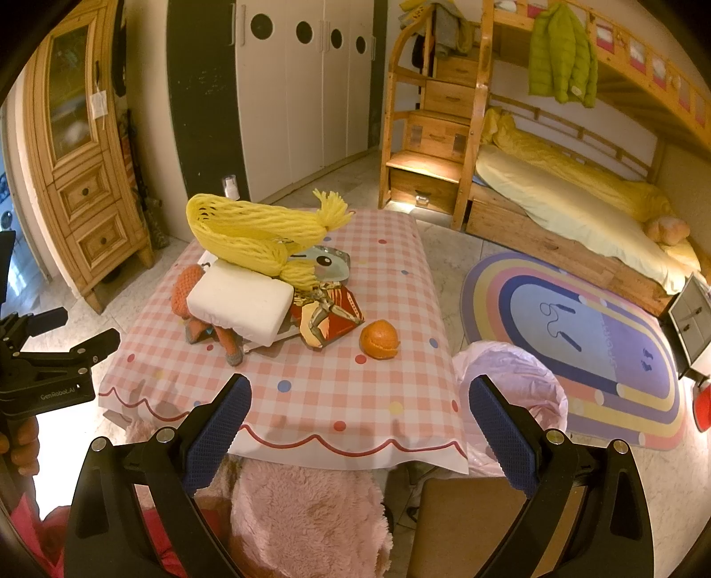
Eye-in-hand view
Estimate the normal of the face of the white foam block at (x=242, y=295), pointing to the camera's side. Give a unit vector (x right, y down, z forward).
[0.24, -0.61, -0.75]

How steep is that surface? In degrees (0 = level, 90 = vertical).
16 degrees

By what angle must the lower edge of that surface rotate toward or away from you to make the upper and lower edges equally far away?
Turn it 37 degrees away from me

